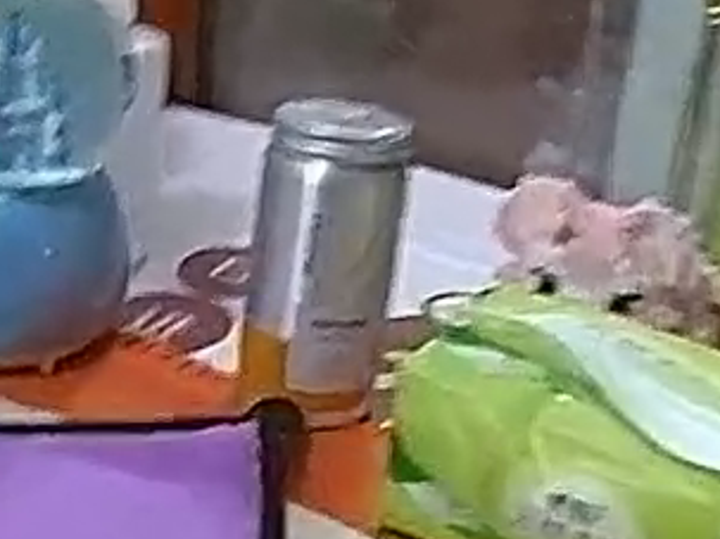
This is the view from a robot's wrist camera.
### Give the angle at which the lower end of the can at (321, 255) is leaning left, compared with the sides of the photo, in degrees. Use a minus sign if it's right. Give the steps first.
Ends: lower (295, 411); upper (347, 100)
Result: 10

